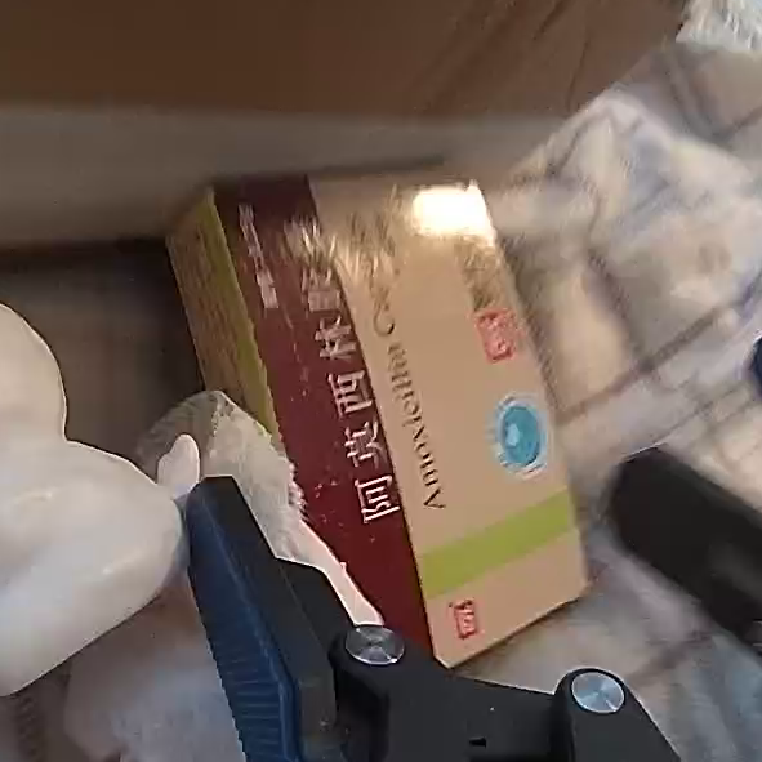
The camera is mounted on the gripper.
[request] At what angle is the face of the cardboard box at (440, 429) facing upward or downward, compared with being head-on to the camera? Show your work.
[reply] Normal (right, down, forward): (0.60, -0.21, -0.77)
Result: 12 degrees up
